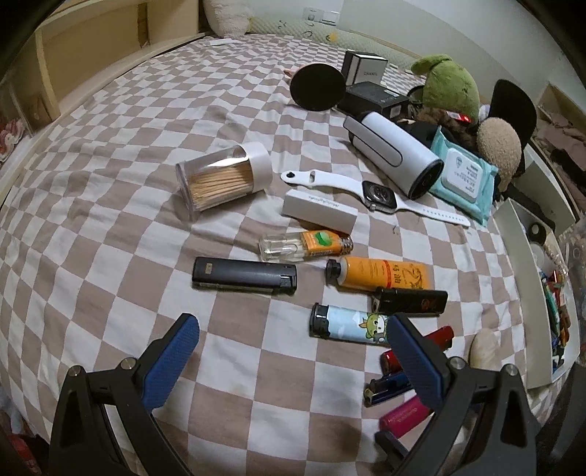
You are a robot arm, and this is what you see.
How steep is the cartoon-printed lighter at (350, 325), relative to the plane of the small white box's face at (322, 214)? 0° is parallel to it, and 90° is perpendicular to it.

14°.

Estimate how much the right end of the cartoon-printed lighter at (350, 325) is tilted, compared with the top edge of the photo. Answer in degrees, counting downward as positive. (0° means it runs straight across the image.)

8

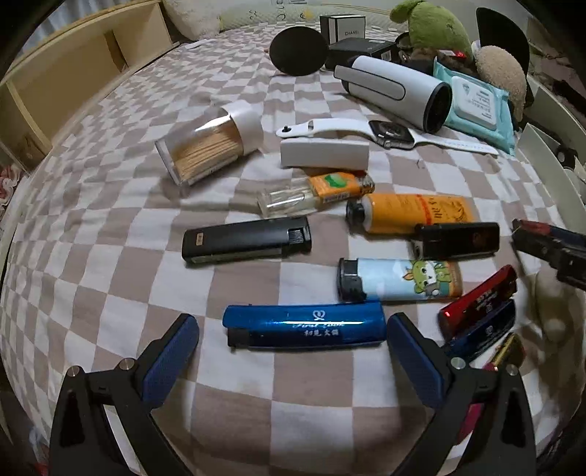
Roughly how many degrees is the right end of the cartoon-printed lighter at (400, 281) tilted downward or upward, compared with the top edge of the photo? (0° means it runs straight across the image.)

2° down.

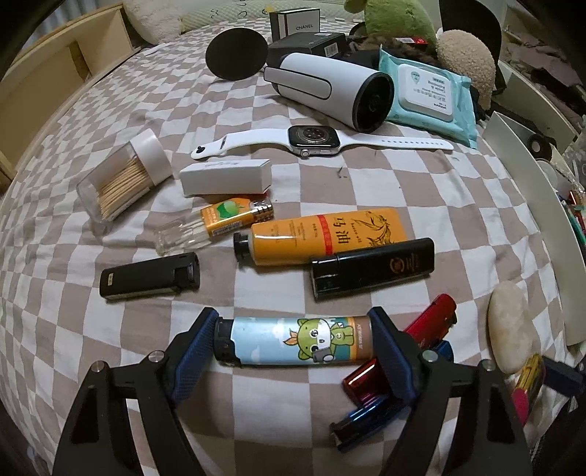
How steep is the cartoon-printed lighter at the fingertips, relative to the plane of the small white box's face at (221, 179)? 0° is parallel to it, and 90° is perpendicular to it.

14°.

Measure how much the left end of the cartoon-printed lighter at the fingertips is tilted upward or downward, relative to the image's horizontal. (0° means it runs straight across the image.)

2° down.

